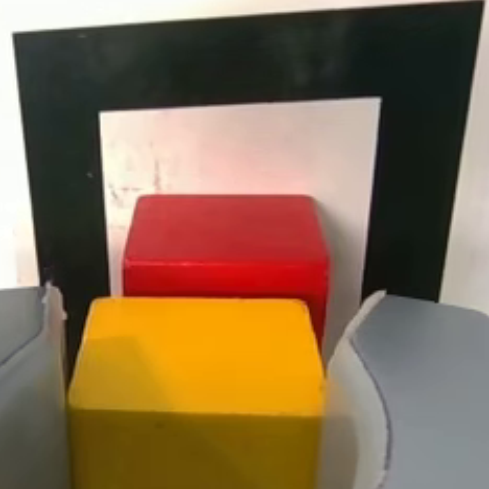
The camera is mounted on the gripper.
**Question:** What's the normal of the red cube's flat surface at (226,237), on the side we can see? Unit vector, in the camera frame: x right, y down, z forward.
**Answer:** (0.03, -0.91, -0.40)

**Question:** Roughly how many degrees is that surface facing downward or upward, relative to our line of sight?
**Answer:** Up by 67 degrees

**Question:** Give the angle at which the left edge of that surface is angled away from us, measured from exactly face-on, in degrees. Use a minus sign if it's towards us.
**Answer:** -3

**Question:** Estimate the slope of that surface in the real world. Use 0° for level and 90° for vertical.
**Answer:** 88 degrees

